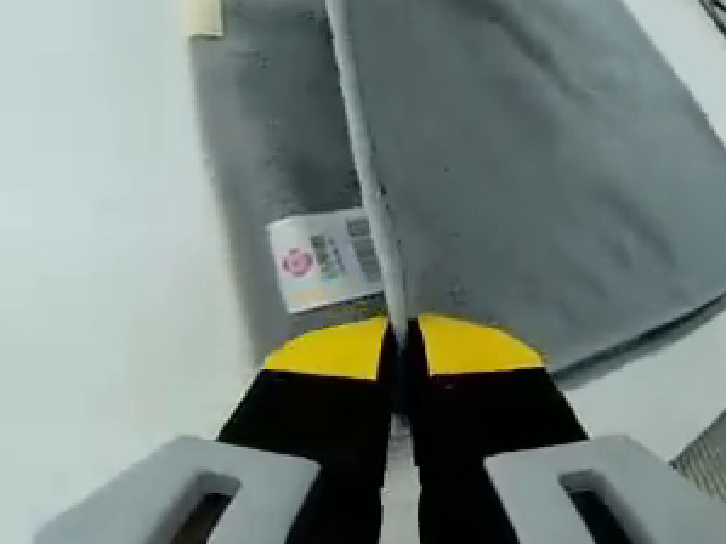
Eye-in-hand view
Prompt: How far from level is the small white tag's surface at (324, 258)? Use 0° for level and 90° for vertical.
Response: 1°

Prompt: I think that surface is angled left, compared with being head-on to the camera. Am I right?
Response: no

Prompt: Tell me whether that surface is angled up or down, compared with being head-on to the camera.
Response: up

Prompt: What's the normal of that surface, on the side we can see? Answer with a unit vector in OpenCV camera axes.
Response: x=0.36, y=-0.37, z=-0.86

